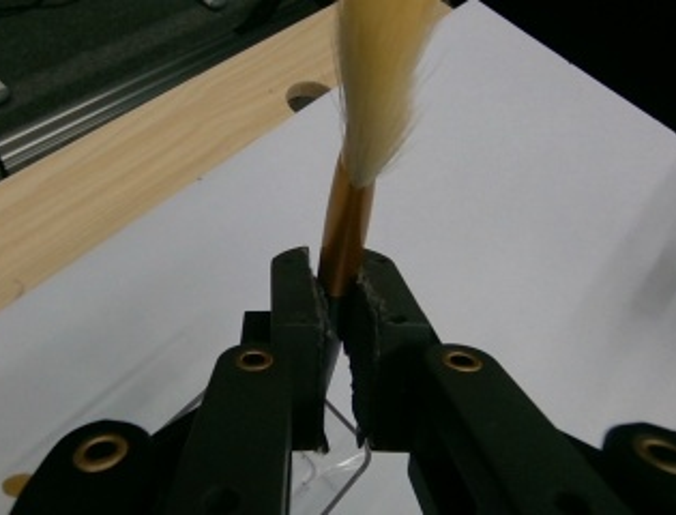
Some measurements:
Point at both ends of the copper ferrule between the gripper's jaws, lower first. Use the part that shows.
(336, 297) and (356, 160)
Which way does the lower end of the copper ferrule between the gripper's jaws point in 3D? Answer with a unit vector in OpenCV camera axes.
[-0.12, 0.83, 0.55]
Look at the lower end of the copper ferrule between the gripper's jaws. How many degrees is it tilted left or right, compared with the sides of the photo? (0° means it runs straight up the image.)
Left by 8 deg
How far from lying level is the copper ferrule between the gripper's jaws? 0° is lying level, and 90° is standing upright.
62 deg
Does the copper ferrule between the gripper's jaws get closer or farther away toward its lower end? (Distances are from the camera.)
Farther away
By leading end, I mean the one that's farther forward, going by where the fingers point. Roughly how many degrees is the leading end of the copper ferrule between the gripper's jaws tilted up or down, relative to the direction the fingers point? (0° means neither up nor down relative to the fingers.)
Down by 74 deg
